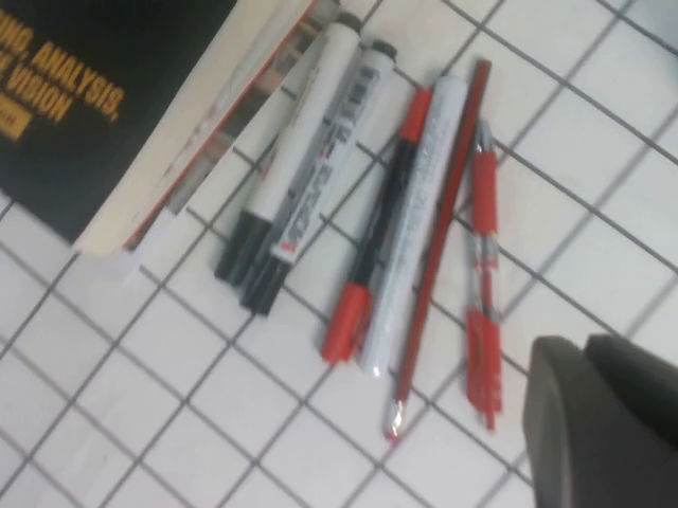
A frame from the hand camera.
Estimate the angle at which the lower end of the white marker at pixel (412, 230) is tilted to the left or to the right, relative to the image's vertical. 16° to the left
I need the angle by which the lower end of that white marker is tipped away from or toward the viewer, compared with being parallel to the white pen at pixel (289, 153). 1° away from the viewer
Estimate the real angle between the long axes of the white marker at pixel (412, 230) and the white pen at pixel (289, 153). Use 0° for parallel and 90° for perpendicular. 11°
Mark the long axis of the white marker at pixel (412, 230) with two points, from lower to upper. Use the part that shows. (371, 375) and (455, 78)
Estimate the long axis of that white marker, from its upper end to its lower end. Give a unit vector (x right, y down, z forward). [-0.27, 0.96, 0.01]
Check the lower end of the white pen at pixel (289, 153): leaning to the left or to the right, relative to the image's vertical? to the left
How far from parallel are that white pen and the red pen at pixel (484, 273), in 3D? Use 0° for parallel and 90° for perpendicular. 26°
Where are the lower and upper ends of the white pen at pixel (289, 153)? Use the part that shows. (225, 281) and (356, 17)
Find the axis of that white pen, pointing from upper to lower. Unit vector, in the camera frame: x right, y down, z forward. [-0.45, 0.89, 0.02]
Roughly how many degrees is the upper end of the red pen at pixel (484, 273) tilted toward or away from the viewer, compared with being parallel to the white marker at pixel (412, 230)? 1° toward the viewer
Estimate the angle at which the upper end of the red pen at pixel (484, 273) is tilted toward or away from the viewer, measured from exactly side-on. 1° away from the viewer
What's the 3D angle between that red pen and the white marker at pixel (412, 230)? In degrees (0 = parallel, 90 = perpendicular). 15°
